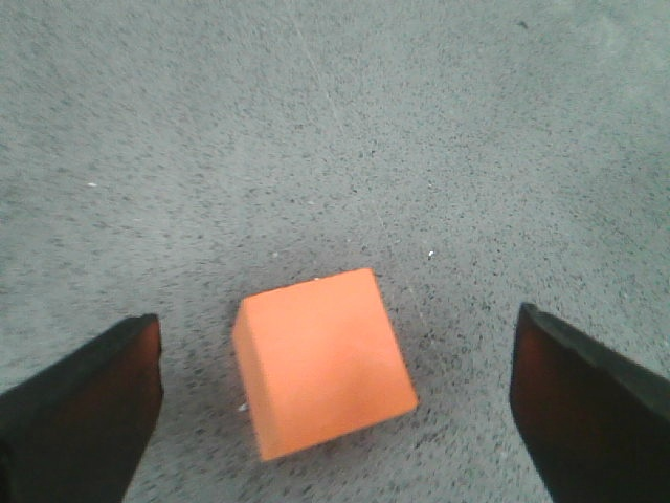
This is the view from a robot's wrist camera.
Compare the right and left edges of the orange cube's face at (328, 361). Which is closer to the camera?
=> Left.
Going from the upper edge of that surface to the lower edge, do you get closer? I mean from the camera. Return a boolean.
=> True
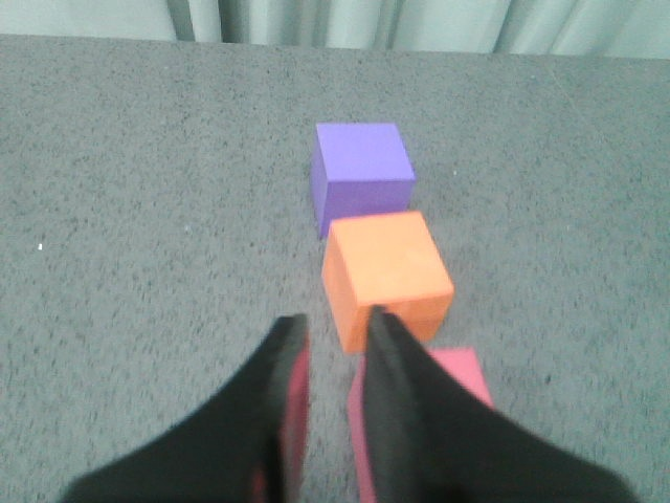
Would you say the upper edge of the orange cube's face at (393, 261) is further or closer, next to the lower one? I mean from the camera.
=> Further.
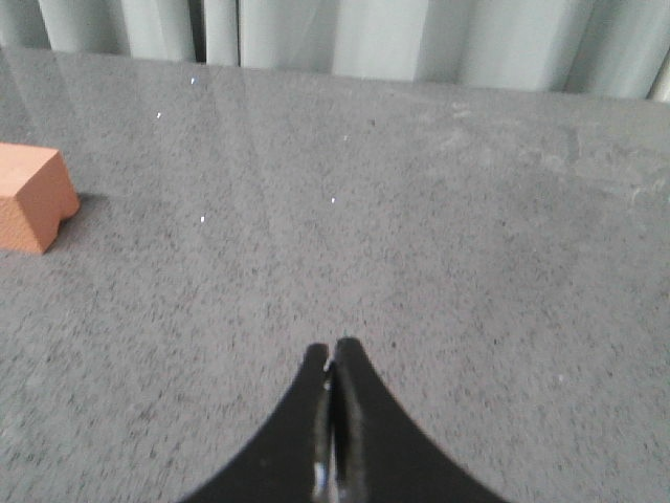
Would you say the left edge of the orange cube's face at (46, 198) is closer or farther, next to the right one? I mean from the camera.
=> Closer.
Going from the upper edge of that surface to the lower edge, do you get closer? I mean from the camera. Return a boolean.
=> False
